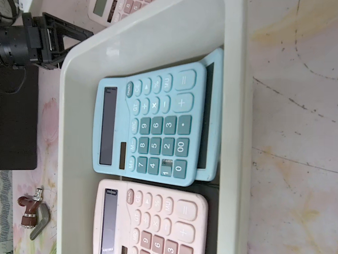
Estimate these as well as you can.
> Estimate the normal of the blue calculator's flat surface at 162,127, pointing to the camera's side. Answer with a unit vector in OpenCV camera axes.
(-0.51, -0.16, -0.84)
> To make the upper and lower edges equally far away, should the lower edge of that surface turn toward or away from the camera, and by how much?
turn it away from the camera by 11°
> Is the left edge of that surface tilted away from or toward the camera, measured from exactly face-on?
away
